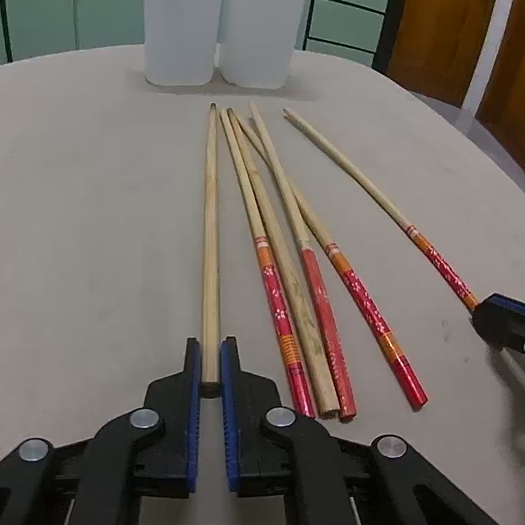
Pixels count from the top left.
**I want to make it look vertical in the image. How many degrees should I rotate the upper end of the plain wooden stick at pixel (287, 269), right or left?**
turn it right by 18 degrees

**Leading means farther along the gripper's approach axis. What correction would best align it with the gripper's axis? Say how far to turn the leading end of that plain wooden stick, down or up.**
turn it down by 32 degrees

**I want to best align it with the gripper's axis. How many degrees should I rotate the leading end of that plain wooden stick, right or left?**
turn it right by 8 degrees

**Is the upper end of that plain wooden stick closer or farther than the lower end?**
farther

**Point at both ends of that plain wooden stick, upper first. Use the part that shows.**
(233, 123) and (331, 417)

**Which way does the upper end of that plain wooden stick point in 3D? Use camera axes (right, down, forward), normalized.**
(-0.21, -0.75, 0.63)

